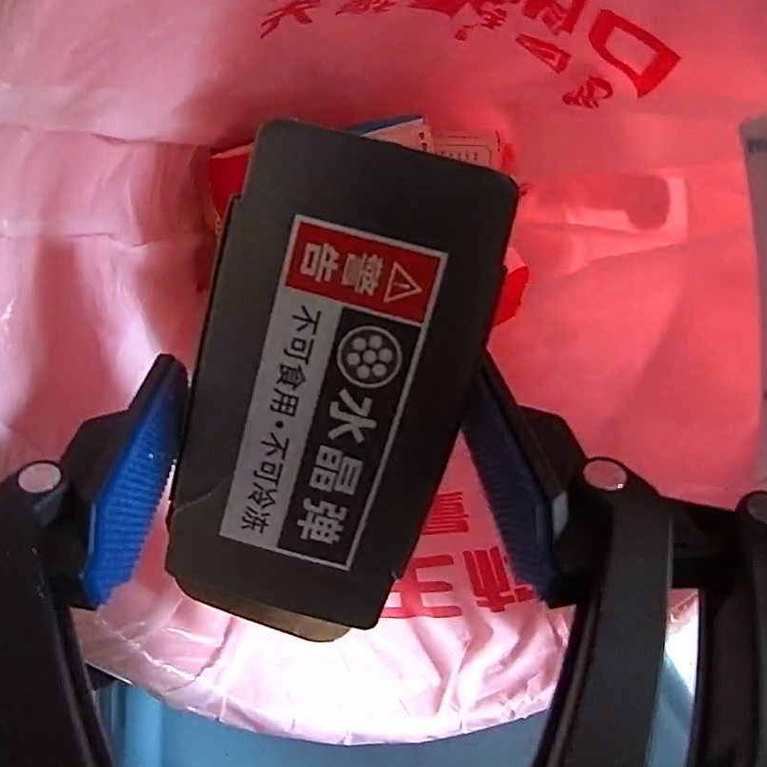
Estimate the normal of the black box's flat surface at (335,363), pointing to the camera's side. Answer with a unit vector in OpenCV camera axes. (-0.02, 0.31, -0.95)
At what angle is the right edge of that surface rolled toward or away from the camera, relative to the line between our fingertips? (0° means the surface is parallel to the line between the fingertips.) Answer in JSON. {"direction": "toward", "degrees": 7}
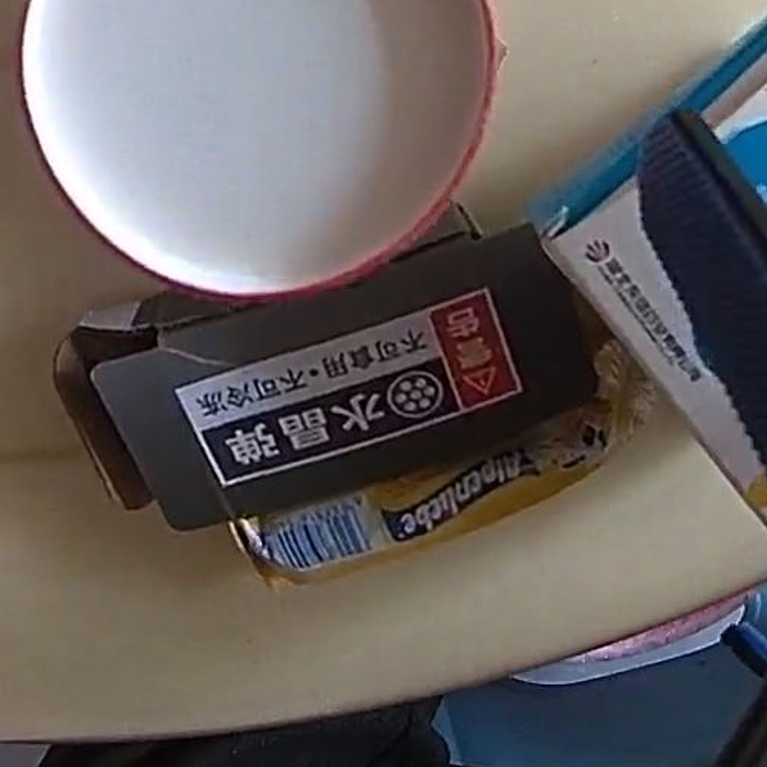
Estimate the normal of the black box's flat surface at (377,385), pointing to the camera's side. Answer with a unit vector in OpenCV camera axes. (0.11, 0.46, -0.88)
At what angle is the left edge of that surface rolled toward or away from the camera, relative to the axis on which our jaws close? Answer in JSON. {"direction": "toward", "degrees": 1}
